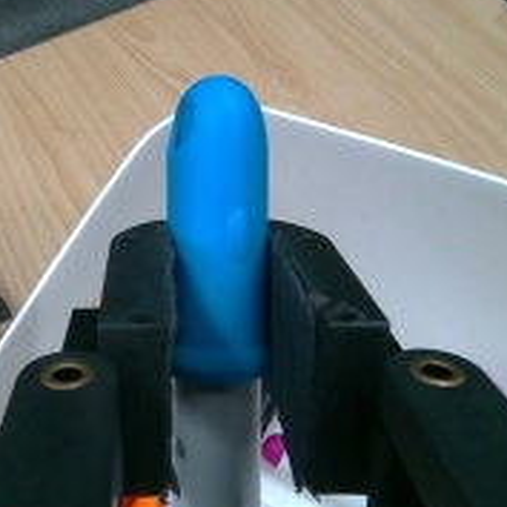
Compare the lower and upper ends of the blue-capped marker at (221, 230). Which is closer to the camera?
Lower

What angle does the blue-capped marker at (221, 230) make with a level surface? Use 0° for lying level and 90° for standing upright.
24°

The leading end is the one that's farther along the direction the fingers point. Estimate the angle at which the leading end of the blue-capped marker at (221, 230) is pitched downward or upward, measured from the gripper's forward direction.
Up by 64°

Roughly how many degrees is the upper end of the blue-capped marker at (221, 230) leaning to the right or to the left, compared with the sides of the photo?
Left by 1°

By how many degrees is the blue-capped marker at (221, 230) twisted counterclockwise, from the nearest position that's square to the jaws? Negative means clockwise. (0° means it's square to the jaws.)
0

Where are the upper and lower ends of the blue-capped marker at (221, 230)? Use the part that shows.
(218, 76) and (223, 385)

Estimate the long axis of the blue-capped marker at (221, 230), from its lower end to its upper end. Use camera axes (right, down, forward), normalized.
x=-0.02, y=-1.00, z=0.10

